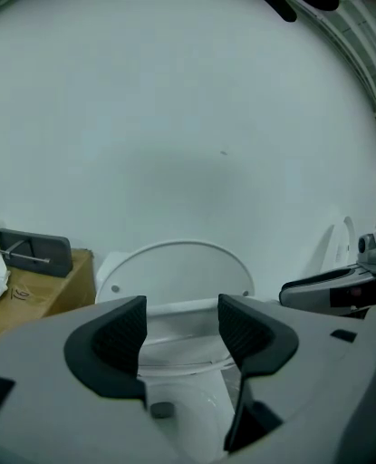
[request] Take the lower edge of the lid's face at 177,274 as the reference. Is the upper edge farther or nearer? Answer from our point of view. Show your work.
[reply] Normal (right, down, forward): [0.21, 0.20, -0.96]
Result: Nearer.
